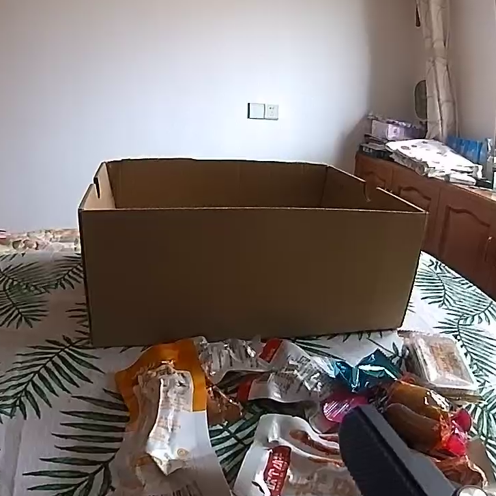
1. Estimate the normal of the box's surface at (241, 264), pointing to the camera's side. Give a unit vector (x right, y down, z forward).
[0.25, 0.40, -0.88]
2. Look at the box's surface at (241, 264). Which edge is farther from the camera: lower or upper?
Lower.
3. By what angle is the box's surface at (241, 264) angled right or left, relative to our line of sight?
15° right.
